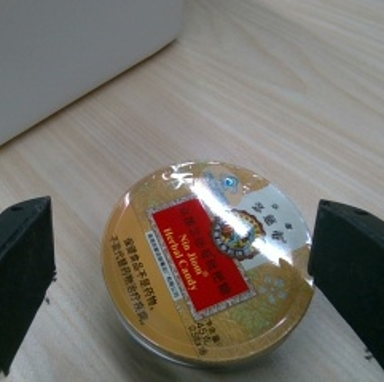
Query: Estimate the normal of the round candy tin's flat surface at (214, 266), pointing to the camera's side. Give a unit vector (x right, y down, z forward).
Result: [0.03, -0.52, -0.85]
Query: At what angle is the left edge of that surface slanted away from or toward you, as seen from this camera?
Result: toward by 6 deg
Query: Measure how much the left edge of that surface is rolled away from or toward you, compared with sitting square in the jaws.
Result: away by 5 deg
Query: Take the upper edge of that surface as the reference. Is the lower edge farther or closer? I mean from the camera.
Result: closer
